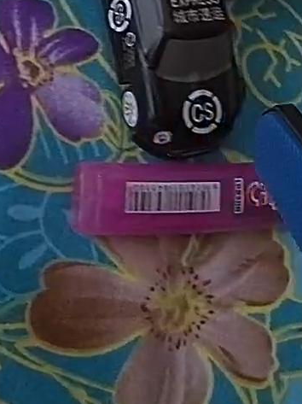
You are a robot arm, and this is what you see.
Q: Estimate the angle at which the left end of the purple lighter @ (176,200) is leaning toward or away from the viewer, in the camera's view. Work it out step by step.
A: Ends: left (72,202); right (279,192)
Axis, right to left (right, down, forward): [-0.95, 0.01, -0.30]
Result: 21° toward the viewer
